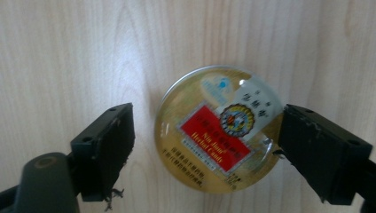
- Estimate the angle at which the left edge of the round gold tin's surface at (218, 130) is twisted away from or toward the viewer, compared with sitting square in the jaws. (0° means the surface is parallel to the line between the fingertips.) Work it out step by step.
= Normal (right, down, forward): (-0.01, 0.21, -0.98)
Line between the fingertips: (1.00, 0.01, 0.01)
Result: away by 1 degree
